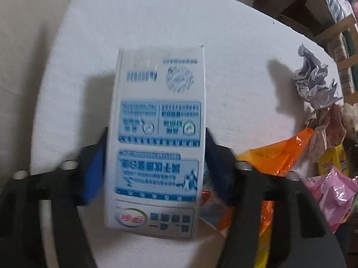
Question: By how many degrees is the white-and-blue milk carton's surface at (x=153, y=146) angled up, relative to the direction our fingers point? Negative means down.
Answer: 33

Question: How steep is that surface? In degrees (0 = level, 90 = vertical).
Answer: 22 deg

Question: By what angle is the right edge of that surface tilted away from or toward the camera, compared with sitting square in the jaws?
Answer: 9 deg toward

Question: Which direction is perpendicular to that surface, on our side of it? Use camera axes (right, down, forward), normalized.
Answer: (-0.02, -0.05, -1.00)

